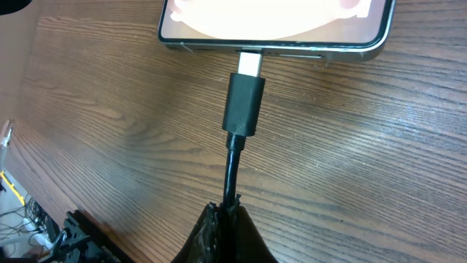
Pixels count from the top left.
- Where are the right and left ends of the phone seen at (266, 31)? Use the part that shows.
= (388, 34) and (157, 29)
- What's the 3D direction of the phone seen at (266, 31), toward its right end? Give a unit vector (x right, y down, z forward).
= x=0.92, y=0.17, z=-0.36
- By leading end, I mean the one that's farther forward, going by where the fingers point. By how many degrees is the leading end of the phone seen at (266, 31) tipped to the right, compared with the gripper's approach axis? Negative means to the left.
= -67
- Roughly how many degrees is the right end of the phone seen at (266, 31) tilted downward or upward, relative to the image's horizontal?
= 1° downward
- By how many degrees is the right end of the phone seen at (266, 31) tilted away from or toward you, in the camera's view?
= 19° toward me
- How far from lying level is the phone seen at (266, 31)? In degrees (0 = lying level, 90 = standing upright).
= 9°
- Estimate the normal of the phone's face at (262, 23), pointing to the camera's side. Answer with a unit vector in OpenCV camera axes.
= x=-0.37, y=-0.02, z=-0.93
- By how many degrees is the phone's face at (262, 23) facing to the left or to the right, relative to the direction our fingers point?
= 24° to the left
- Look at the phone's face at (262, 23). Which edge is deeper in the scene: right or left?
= the left edge
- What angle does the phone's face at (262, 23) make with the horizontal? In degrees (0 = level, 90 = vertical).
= 9°
